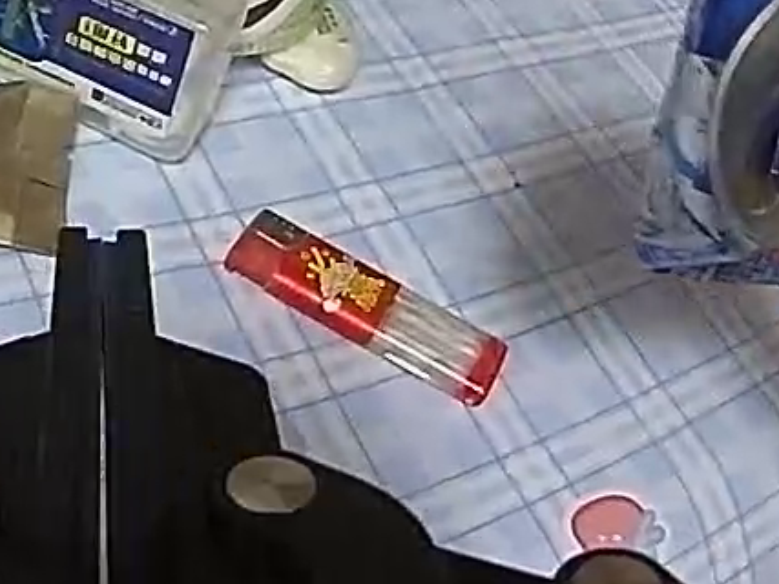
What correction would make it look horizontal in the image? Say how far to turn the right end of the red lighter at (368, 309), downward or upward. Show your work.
Ends: right (500, 381); left (235, 234)
Result: turn it upward by 29°
